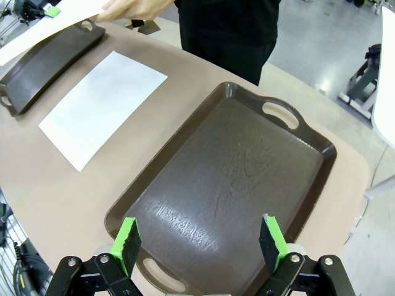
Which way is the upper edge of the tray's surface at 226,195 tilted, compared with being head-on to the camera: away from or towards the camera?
Away from the camera.
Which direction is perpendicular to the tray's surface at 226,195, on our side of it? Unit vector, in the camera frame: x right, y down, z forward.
x=-0.04, y=-0.42, z=-0.90
